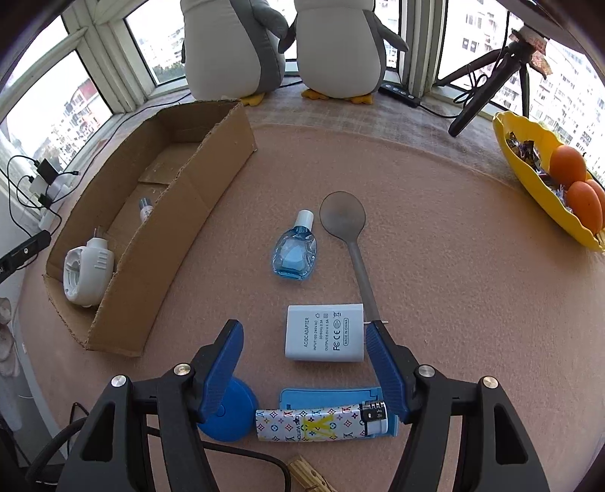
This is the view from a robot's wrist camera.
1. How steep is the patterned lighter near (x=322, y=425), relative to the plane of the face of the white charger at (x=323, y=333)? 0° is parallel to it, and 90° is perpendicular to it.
5°
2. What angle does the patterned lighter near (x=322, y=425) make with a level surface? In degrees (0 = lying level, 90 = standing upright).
1°
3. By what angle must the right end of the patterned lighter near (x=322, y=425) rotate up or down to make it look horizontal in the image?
Turn it 7° down
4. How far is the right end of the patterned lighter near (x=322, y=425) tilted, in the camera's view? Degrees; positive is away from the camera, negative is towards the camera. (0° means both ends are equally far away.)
-3
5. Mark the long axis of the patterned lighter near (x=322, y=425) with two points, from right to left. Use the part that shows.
(x=387, y=413) and (x=256, y=428)
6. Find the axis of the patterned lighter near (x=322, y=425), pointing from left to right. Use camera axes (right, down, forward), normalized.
(0.99, -0.15, -0.03)
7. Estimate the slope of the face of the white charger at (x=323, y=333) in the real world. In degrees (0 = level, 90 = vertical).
4°
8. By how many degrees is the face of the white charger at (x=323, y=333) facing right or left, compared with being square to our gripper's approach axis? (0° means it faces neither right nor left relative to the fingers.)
13° left
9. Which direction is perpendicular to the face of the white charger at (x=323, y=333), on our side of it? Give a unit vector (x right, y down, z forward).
(-0.18, -0.47, -0.86)
